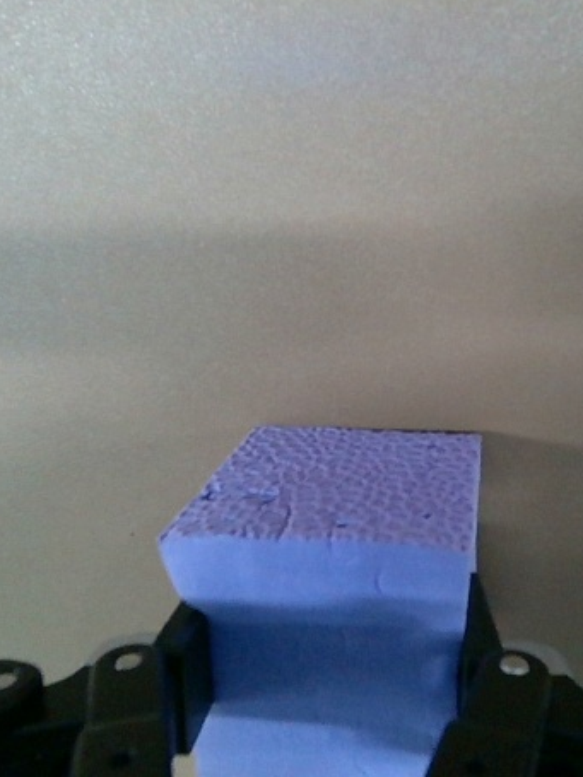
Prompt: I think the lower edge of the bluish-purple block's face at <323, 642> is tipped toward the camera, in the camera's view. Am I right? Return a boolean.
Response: false

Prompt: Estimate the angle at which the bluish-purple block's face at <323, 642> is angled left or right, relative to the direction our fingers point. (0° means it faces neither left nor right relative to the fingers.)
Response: 7° left

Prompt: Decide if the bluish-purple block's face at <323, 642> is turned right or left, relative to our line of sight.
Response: left

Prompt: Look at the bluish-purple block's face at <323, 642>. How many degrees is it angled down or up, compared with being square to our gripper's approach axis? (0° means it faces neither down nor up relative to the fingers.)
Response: 12° down

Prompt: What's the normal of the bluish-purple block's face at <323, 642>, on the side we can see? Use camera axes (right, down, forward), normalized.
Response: x=-0.25, y=0.31, z=-0.92

